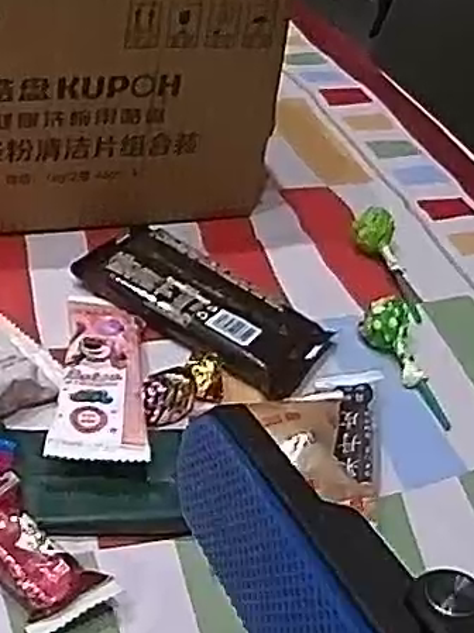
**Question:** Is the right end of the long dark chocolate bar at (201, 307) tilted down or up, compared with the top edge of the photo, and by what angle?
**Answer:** down by 32°

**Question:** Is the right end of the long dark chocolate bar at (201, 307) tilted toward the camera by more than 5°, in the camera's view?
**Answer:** yes

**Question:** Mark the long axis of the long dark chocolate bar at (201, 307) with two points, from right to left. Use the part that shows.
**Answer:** (313, 377) and (87, 238)

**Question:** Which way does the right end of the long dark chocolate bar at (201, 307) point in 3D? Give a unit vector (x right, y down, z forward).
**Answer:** [0.82, 0.49, -0.29]

